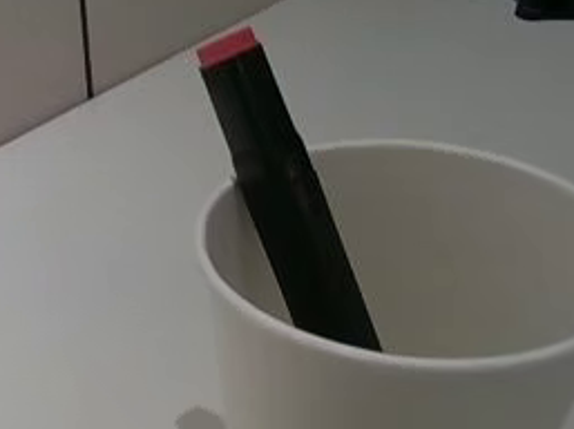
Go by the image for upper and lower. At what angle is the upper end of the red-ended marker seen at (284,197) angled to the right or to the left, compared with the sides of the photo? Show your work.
Ends: upper (220,38); lower (348,359)
Result: left by 22°
